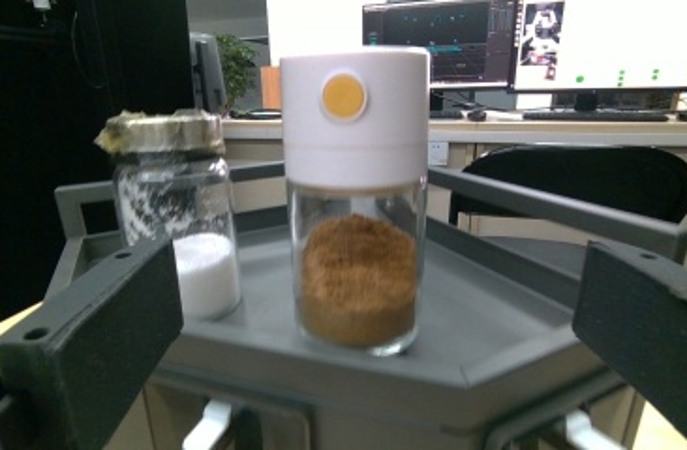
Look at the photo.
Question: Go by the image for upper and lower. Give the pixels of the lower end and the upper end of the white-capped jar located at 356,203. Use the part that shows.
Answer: 356,353 and 357,48

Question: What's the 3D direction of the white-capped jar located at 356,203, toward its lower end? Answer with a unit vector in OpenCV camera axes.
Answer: x=0.01, y=0.95, z=0.31

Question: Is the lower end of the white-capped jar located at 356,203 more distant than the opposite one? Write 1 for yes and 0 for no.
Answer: 1

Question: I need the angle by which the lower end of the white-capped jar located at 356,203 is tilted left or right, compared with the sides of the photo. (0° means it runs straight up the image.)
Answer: 0°

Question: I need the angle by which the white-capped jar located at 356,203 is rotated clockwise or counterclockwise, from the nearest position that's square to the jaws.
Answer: 1° counterclockwise

